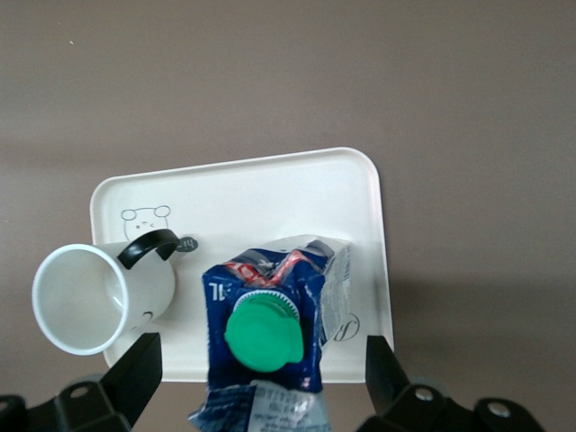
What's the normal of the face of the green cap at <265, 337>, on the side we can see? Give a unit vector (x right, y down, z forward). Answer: (-0.28, 0.02, -0.96)
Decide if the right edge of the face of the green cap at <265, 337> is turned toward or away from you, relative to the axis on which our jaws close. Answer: Toward me.
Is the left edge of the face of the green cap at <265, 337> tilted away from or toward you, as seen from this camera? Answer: Away from me.
